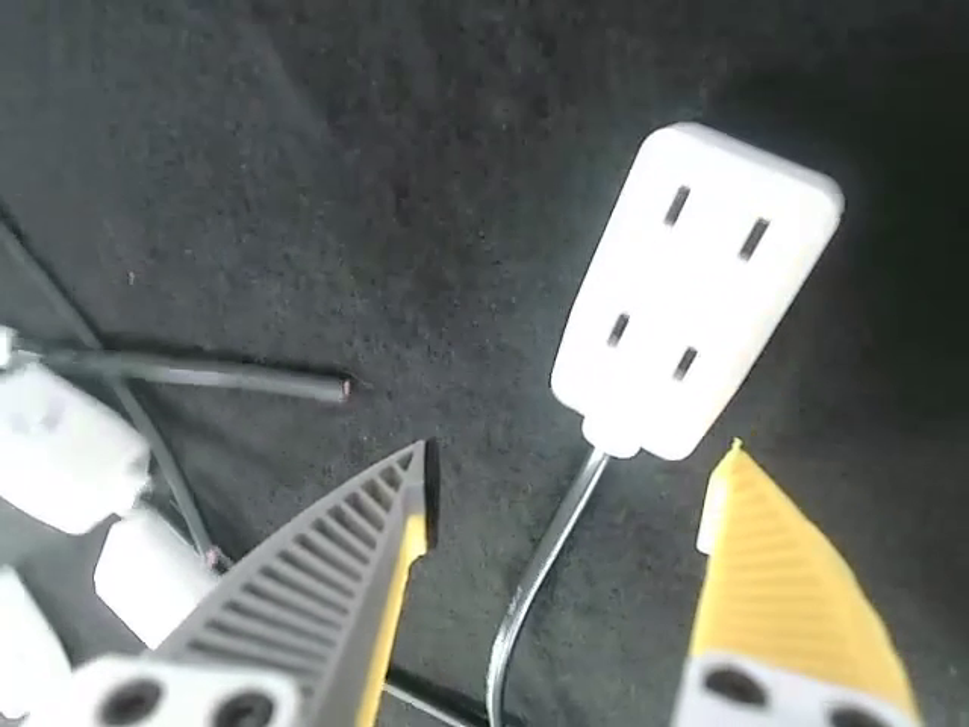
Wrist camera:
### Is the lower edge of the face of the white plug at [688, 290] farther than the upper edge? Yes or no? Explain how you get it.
Normal (right, down, forward): (-0.48, 0.33, -0.81)
Result: Yes

